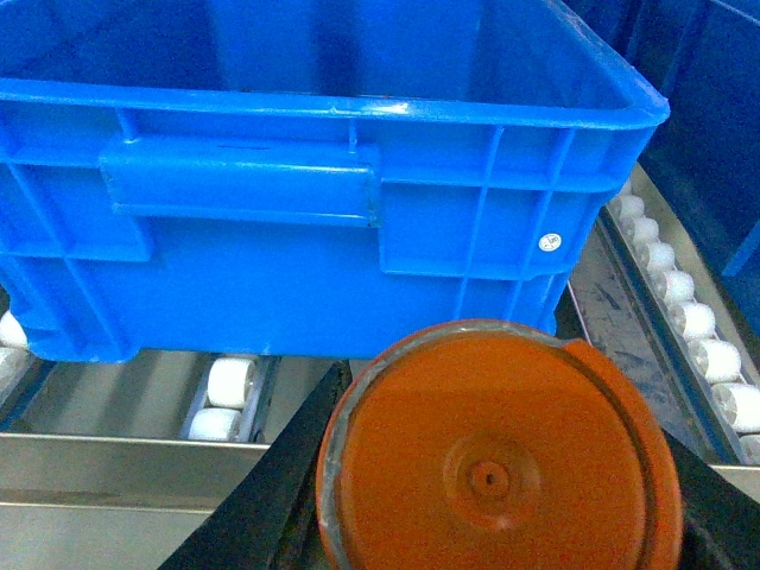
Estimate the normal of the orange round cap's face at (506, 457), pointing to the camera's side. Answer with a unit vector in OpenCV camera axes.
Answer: (-0.08, -0.25, -0.96)
